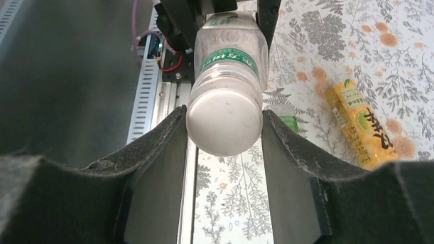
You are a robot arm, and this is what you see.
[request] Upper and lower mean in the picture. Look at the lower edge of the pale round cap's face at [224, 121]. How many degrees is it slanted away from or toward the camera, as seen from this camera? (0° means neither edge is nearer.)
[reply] Away from the camera by 26°
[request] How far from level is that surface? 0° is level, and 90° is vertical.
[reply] 49°
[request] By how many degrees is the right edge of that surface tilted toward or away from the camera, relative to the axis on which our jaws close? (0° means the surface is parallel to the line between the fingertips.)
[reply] Away from the camera by 1°
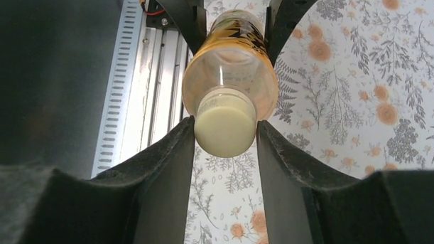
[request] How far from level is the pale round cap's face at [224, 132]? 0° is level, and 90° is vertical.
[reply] 43°
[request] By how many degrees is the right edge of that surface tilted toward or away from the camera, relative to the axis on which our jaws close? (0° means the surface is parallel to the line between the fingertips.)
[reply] Away from the camera by 2°
